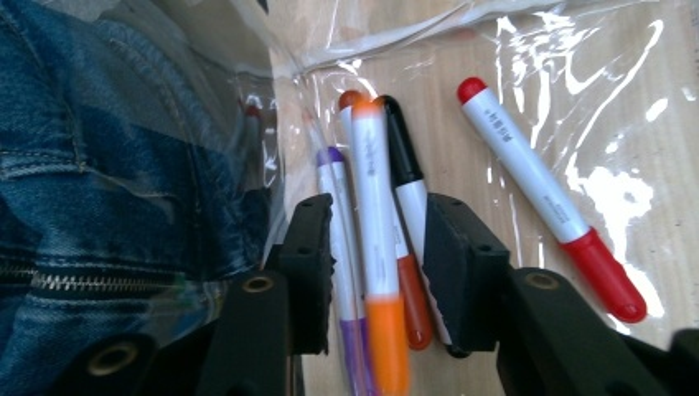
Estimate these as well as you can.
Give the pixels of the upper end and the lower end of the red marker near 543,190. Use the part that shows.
463,81 and 640,321
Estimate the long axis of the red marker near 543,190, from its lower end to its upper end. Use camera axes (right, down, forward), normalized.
[-0.55, -0.83, 0.11]
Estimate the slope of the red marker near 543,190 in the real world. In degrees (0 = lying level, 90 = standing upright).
1 degree
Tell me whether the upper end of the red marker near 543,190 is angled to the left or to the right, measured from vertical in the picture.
to the left
